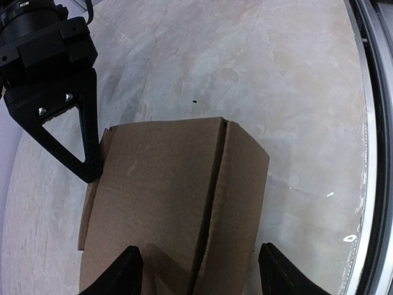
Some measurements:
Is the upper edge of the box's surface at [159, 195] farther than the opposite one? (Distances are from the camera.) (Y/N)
Y
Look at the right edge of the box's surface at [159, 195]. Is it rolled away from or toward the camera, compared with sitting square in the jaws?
Toward.
